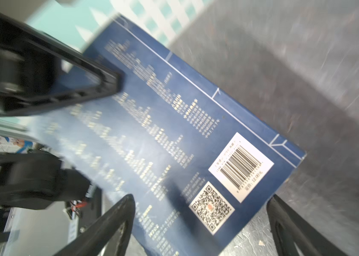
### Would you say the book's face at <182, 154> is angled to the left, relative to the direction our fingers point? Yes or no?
yes

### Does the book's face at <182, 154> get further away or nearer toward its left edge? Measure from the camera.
further away

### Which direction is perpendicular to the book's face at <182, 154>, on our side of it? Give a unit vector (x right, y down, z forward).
[-0.38, -0.10, -0.92]

